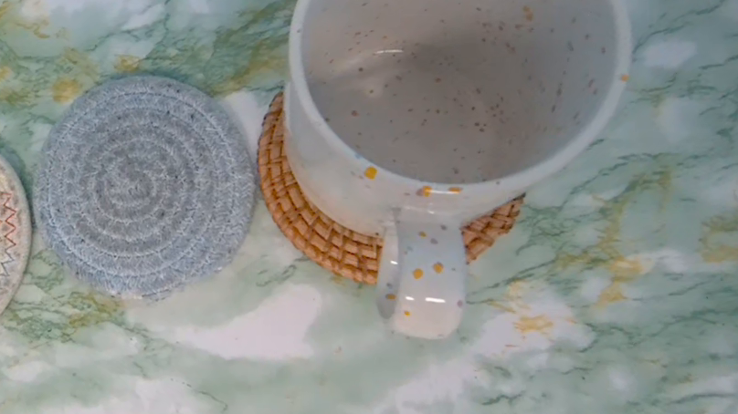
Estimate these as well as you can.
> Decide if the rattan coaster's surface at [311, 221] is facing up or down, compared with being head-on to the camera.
up
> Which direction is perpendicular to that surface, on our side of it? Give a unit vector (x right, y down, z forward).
(0.18, -0.24, -0.95)
